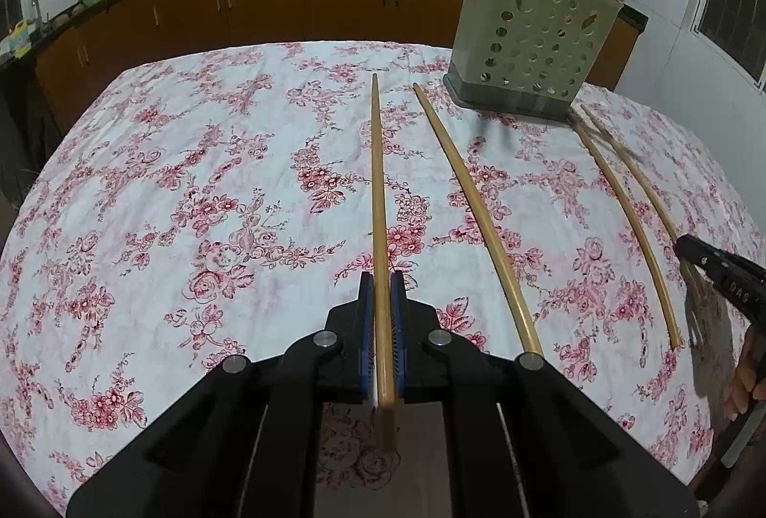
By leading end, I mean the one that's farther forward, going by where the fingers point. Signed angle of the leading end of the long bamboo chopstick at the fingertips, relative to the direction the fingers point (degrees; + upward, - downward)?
33
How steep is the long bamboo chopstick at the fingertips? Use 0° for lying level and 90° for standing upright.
3 degrees.
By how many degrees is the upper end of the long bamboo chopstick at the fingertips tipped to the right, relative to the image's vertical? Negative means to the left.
-2
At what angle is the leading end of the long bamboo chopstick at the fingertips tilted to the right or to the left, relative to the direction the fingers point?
To the left by 2 degrees.
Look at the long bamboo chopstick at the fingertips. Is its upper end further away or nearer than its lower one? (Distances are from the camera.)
Further away.
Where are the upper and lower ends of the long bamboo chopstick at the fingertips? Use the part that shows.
(x=374, y=73) and (x=388, y=450)
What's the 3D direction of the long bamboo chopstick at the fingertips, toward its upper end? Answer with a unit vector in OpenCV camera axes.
x=-0.04, y=-0.85, z=0.52
